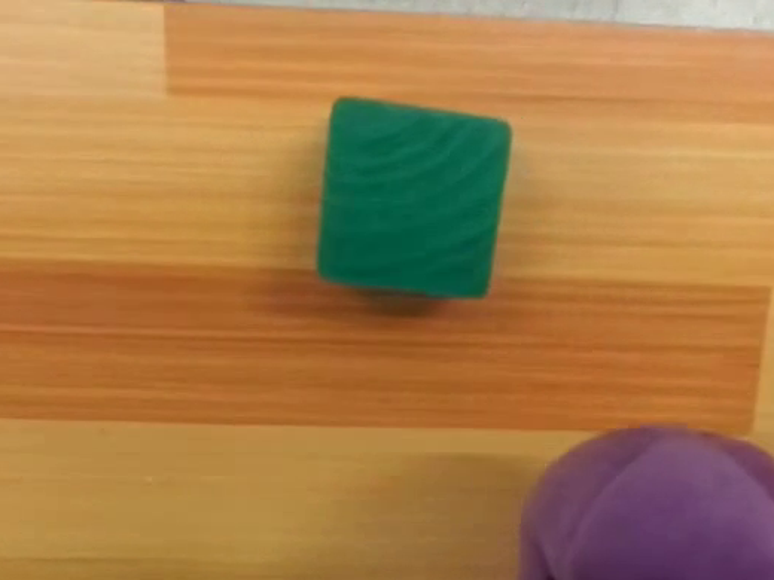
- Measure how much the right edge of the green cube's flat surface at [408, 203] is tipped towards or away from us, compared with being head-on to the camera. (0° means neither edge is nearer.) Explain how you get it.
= Normal (right, down, forward): [0.01, 0.18, -0.98]
Result: away by 2 degrees
